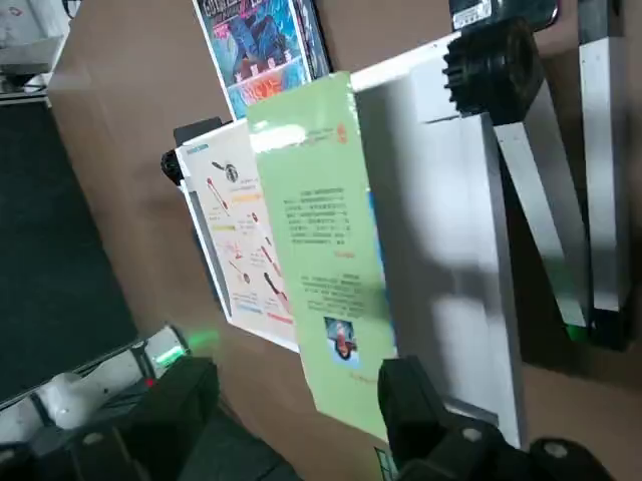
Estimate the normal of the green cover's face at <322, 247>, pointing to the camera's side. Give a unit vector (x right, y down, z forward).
(-0.65, 0.31, -0.70)
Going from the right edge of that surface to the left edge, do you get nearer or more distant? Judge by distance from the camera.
more distant
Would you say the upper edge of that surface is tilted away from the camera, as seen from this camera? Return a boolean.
false
